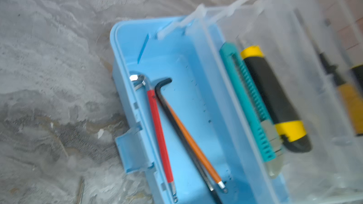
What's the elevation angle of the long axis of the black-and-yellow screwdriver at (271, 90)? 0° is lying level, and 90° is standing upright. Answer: 4 degrees.
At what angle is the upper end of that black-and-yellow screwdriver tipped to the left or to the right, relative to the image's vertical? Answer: 27 degrees to the left.
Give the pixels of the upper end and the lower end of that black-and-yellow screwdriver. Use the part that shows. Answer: (242, 33) and (303, 152)
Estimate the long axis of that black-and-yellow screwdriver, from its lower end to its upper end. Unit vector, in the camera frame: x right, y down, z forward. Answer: (-0.38, -0.89, 0.25)
